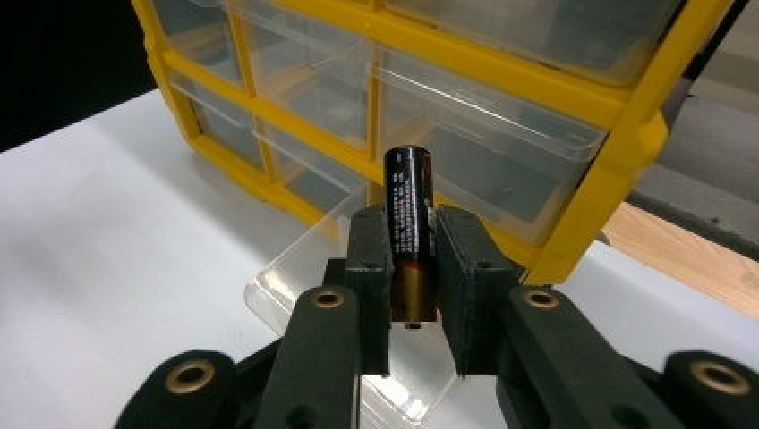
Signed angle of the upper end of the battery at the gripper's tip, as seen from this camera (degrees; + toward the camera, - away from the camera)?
-24
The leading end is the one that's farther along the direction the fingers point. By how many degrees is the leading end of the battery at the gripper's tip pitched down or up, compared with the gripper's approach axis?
Up by 46 deg
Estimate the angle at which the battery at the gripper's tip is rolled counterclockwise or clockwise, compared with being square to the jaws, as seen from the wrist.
Counterclockwise by 2 deg
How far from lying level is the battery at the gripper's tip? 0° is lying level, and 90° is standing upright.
15 deg
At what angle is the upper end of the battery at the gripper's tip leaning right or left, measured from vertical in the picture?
Left by 4 deg
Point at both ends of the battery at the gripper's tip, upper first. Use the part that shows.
<405, 146> and <418, 327>
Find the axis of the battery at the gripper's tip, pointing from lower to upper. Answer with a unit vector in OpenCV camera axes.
x=-0.03, y=-0.90, z=0.44
